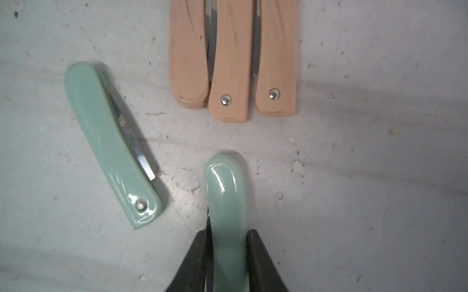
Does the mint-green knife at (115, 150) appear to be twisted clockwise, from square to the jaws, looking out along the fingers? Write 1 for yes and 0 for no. 0
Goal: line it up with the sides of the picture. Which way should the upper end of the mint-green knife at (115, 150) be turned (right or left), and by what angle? Turn it right by 26°
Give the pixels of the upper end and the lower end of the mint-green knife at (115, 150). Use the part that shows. (72, 62) and (150, 222)
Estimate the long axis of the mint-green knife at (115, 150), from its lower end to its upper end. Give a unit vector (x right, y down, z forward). [-0.48, -0.88, 0.00]
